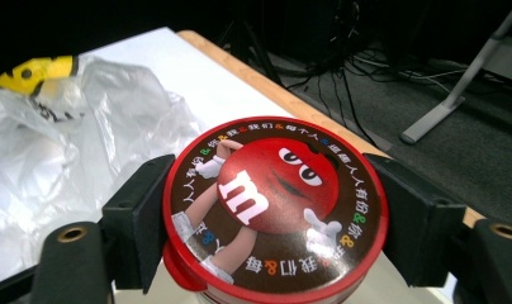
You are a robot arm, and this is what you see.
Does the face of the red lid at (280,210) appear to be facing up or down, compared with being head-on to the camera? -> Up
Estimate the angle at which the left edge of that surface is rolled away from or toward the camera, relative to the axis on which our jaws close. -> 1 deg away
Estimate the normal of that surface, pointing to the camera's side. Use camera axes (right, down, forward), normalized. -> [0.03, -0.66, -0.75]
